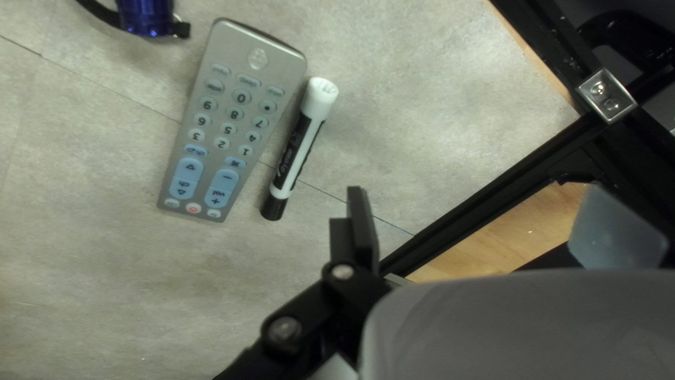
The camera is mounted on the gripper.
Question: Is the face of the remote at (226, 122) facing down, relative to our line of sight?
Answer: yes

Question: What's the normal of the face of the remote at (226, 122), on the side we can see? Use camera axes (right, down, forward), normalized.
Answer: [0.05, 0.75, -0.66]

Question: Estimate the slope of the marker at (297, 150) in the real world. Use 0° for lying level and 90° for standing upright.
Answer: 1°

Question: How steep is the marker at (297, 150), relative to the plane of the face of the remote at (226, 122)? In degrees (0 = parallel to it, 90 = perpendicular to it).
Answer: 2°

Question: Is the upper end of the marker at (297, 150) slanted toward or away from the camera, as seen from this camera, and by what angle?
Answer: 40° toward

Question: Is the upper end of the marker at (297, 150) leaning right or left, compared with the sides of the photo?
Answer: right

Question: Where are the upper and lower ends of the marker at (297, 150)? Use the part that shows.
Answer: (326, 79) and (268, 219)

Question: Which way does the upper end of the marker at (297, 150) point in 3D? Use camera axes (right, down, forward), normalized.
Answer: [0.37, -0.65, -0.66]

